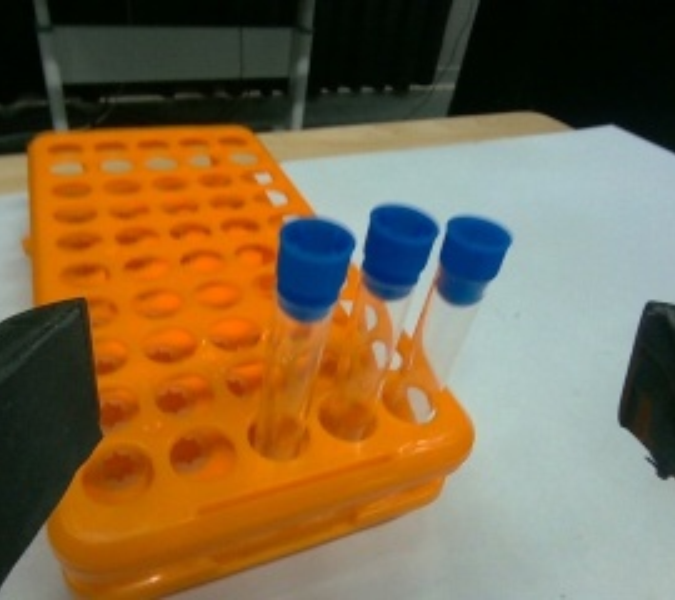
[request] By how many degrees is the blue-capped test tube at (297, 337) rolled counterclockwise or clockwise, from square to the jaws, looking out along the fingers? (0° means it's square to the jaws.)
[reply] 9 deg clockwise
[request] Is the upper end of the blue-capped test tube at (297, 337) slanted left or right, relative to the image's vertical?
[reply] Right
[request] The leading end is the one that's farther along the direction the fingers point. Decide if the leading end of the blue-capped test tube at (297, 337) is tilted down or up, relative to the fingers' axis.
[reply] Down
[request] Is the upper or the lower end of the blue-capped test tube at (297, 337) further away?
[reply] Lower
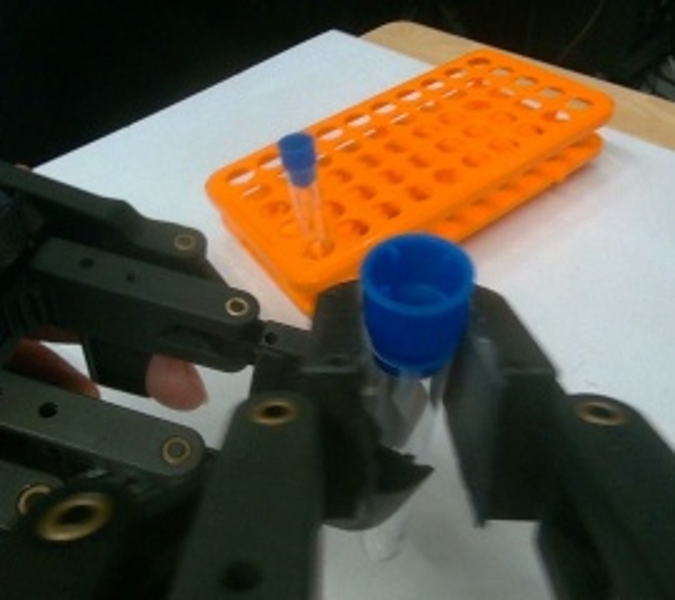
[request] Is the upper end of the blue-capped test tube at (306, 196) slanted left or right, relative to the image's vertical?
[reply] Left
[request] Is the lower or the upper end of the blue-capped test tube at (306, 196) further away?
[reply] Lower
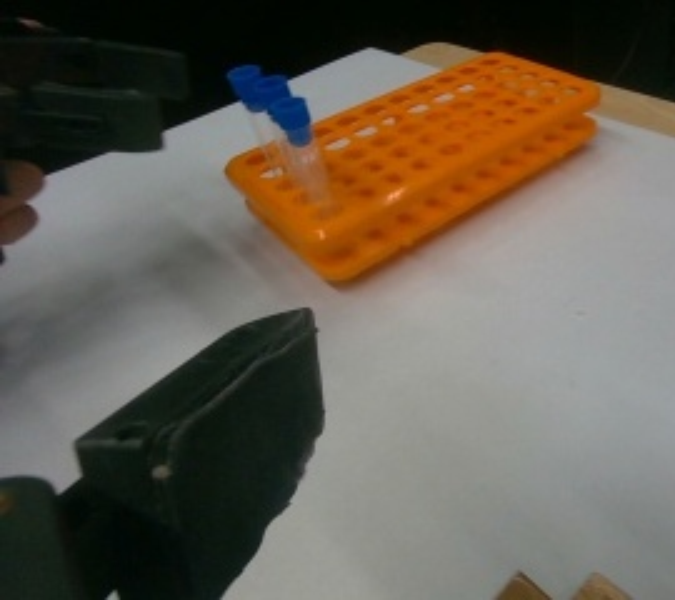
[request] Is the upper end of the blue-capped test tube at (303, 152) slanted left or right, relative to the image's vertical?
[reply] Left
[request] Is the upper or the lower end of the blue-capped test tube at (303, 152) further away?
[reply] Lower
